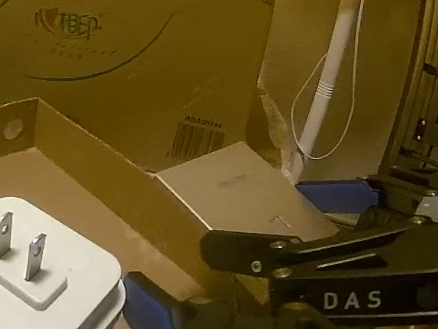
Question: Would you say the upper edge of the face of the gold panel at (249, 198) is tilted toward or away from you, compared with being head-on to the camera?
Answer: away

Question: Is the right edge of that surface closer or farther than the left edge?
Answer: farther

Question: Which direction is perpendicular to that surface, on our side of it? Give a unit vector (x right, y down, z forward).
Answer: [0.42, -0.74, -0.53]

